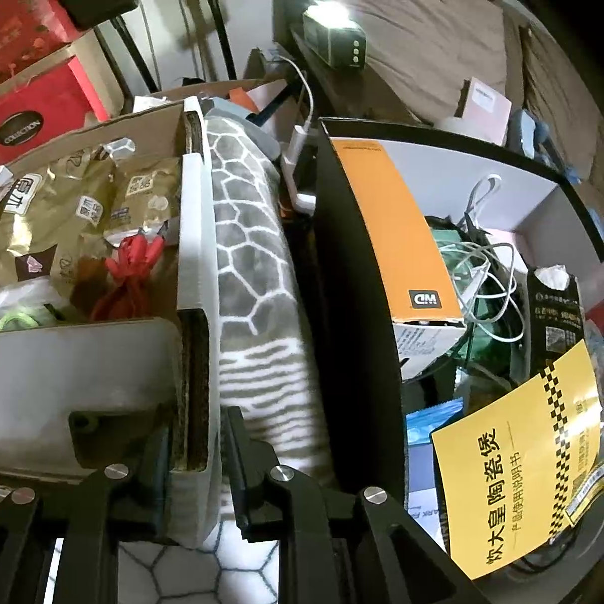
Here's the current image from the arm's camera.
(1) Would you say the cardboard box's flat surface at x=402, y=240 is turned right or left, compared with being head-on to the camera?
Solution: right
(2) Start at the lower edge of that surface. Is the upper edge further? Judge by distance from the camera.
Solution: yes
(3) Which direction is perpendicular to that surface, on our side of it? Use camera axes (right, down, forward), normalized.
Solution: x=0.09, y=-0.53, z=-0.84
